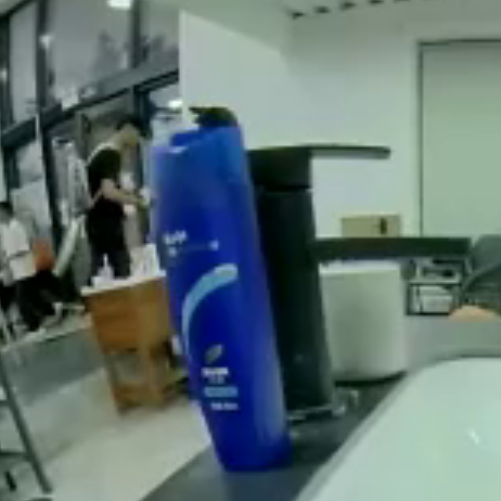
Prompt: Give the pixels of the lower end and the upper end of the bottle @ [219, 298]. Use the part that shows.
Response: [258, 471] and [198, 109]

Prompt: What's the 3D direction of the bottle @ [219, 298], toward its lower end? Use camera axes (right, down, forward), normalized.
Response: (0.13, 0.99, 0.05)

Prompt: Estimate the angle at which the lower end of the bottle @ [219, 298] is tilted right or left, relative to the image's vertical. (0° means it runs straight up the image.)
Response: 9 deg right

